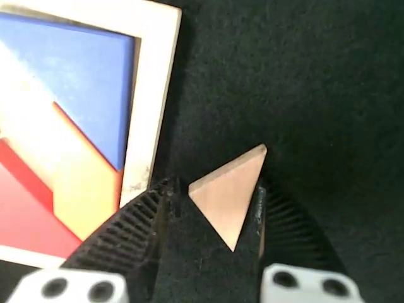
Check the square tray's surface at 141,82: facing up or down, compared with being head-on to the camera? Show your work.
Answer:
Normal (right, down, forward): (-0.05, 0.44, -0.90)
Result: Down.
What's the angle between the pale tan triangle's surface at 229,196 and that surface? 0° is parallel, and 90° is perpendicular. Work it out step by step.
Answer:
Normal (right, down, forward): (-0.02, 0.45, -0.89)
Other normal: (-0.05, 0.44, -0.90)
Result: 2 degrees.
